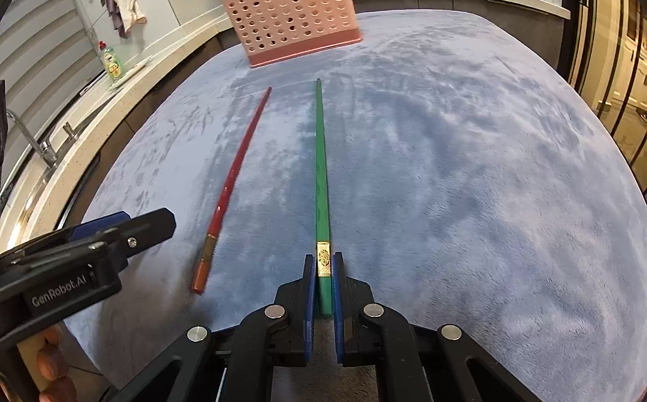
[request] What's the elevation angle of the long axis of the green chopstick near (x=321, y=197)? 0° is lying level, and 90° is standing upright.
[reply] 1°.
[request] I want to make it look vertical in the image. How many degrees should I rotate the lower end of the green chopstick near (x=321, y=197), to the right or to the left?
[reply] Turn it 2° left.
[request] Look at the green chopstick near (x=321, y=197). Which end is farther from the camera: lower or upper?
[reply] Upper.
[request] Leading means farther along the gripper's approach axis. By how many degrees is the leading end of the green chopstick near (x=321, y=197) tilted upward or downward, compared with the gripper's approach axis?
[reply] 37° up.
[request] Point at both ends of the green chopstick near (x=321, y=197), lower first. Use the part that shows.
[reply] (x=325, y=317) and (x=318, y=78)
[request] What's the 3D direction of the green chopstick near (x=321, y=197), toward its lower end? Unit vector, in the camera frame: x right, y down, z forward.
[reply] x=0.03, y=0.79, z=-0.62
